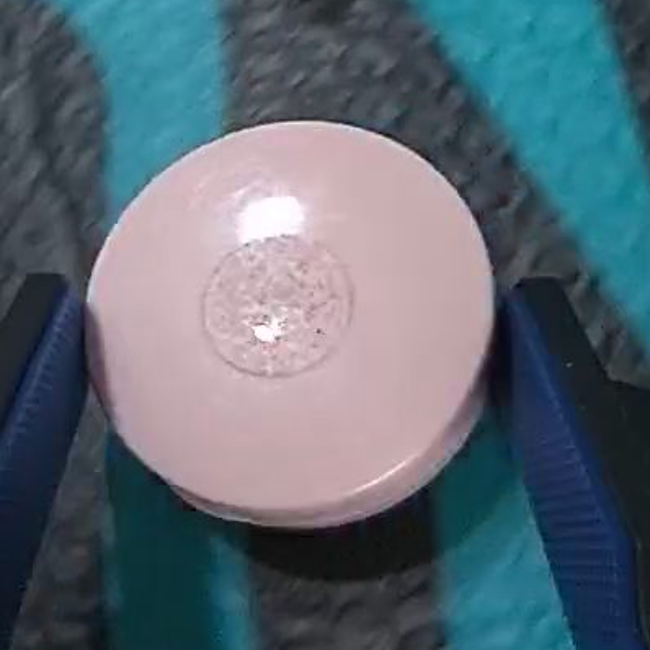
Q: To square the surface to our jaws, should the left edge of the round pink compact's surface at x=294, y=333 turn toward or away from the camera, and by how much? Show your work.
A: Normal (right, down, forward): (-0.18, -0.29, -0.94)
Line between the fingertips: (1.00, 0.00, 0.03)
Result: turn it 12 degrees toward the camera
